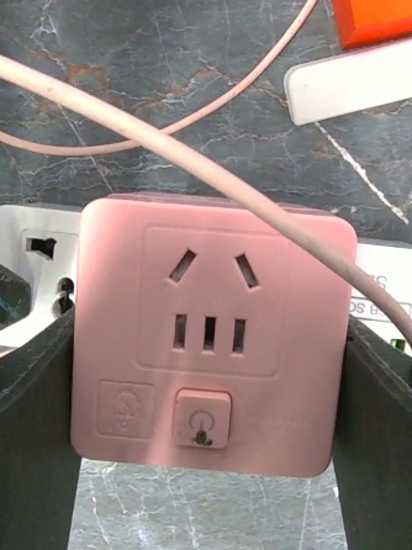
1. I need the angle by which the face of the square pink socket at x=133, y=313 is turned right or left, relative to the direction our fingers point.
left by 3 deg
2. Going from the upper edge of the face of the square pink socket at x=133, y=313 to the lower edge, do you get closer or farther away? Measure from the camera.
farther away
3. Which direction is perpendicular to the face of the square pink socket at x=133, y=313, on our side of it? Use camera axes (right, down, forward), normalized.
x=-0.05, y=0.13, z=-0.99
